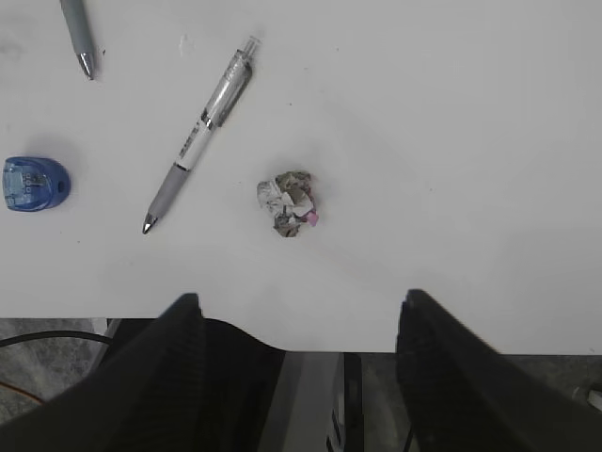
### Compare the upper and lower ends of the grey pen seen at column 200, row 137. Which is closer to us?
Upper.

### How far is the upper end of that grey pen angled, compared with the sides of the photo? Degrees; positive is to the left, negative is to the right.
-31

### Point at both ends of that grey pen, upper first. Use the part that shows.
column 258, row 40 and column 142, row 232

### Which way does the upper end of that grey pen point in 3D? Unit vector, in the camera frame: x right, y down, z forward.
x=0.55, y=-0.81, z=-0.22

